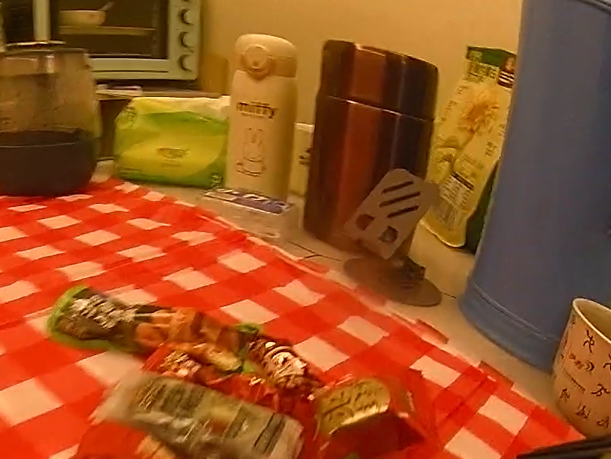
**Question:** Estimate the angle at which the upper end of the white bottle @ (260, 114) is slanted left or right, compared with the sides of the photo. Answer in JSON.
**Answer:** {"direction": "right", "degrees": 2}

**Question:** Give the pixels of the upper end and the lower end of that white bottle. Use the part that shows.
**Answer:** (261, 34) and (256, 196)

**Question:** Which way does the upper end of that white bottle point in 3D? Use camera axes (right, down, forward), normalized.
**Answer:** [0.14, -0.95, -0.29]

